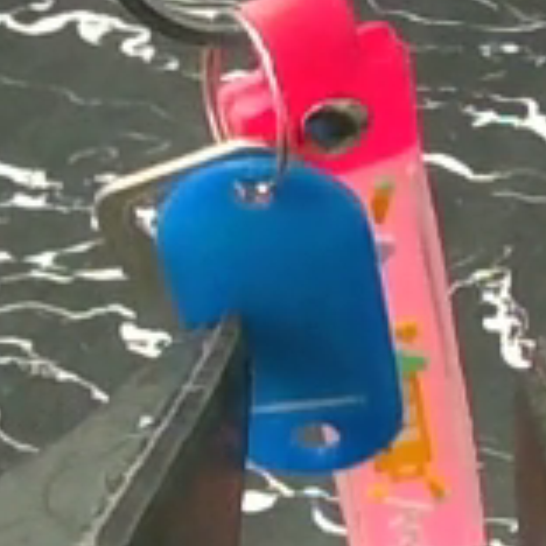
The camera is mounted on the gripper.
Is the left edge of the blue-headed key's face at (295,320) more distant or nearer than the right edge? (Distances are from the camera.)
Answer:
more distant
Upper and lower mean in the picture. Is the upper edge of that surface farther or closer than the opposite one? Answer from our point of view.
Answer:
closer
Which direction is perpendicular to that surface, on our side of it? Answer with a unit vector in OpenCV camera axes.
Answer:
(-0.19, 0.49, -0.85)
